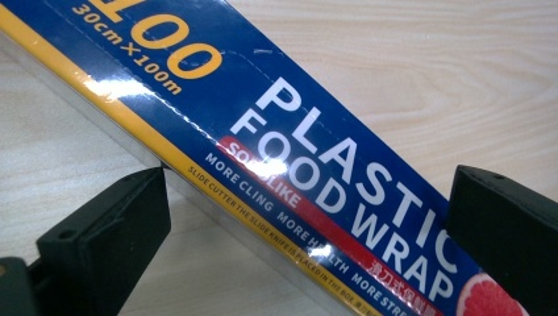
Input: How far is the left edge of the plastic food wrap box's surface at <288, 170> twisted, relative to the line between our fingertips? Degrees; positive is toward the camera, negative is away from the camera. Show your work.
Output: Normal (right, down, forward): (0.30, -0.26, -0.92)
Line between the fingertips: (1.00, 0.00, 0.00)
Result: 17
